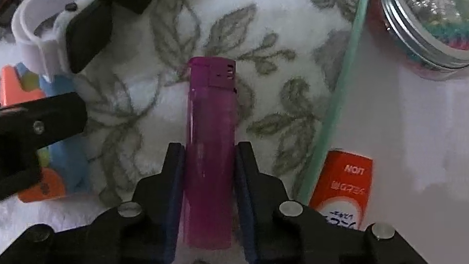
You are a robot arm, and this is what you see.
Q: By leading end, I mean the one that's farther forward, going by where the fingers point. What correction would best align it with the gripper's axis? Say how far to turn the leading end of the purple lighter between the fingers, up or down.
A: Turn it down by 59 deg
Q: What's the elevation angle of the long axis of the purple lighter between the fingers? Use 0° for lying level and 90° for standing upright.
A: 1 deg
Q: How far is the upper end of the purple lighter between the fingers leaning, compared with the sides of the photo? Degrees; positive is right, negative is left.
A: 3
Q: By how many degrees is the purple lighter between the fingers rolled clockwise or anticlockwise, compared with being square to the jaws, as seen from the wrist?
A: Clockwise by 3 deg
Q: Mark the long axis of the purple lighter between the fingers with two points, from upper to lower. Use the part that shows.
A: 215,56 and 205,249
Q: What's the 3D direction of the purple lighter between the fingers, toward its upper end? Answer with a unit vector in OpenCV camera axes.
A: x=0.03, y=-1.00, z=0.09
